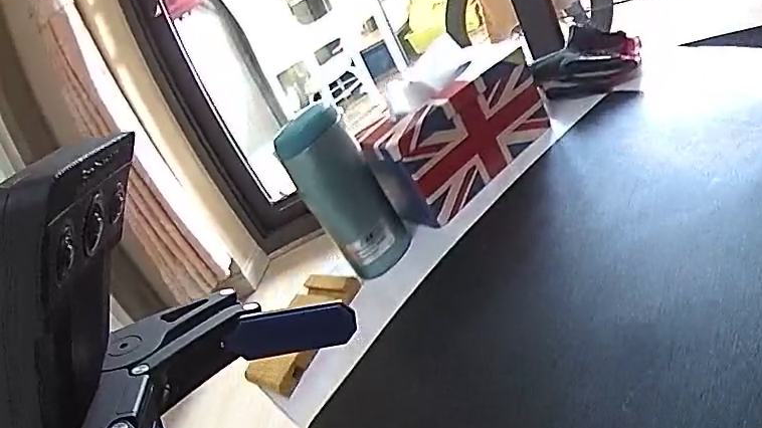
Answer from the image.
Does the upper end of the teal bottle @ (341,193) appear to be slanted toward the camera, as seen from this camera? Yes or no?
yes

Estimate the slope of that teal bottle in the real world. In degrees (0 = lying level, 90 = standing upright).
87 degrees

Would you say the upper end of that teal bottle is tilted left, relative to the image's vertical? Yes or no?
yes

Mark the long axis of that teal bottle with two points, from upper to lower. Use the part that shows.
(294,117) and (393,266)

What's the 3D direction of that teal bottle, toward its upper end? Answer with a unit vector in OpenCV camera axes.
x=-0.57, y=-0.75, z=-0.34

